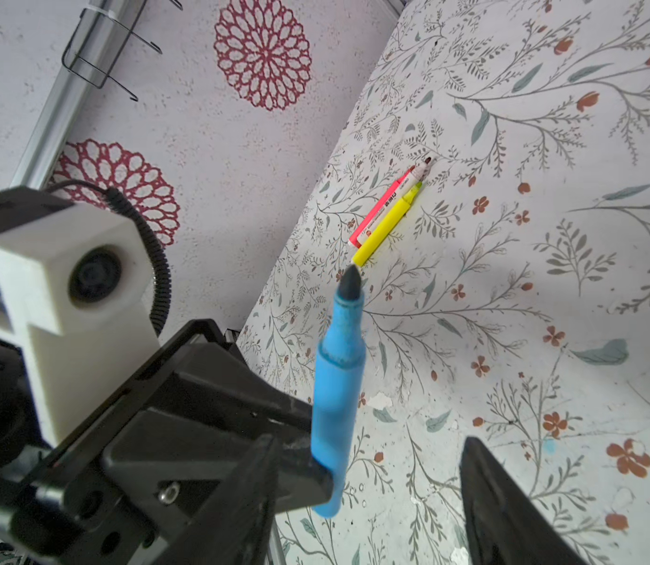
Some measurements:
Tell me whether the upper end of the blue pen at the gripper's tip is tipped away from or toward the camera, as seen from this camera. toward
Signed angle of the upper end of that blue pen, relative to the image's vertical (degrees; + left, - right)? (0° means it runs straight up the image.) -5
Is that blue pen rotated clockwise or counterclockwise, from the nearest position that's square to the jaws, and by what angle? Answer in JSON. {"direction": "clockwise", "degrees": 7}
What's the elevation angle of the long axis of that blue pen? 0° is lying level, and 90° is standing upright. 31°
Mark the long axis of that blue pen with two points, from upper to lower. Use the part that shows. (350,264) and (327,517)
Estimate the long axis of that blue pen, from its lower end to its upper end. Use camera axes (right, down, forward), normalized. (0.04, -0.84, -0.54)
